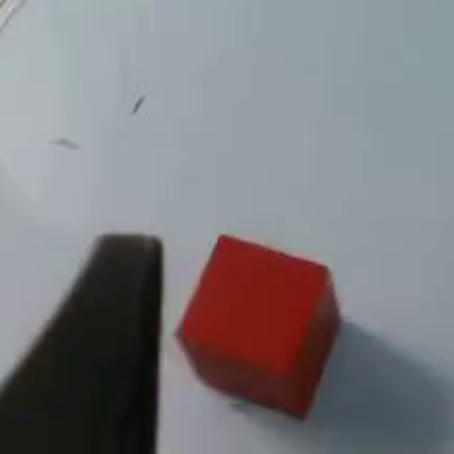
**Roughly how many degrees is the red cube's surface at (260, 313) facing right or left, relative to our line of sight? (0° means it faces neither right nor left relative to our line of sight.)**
11 deg left

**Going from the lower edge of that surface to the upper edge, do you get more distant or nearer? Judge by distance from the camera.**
more distant

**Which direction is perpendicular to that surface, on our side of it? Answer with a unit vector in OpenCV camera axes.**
x=-0.20, y=-0.49, z=-0.85

